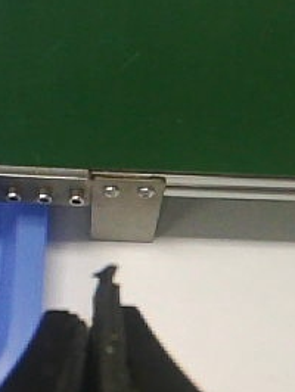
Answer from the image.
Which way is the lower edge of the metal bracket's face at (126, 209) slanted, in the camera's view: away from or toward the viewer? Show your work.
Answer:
Normal (right, down, forward): x=-0.01, y=0.90, z=-0.44
Result: away
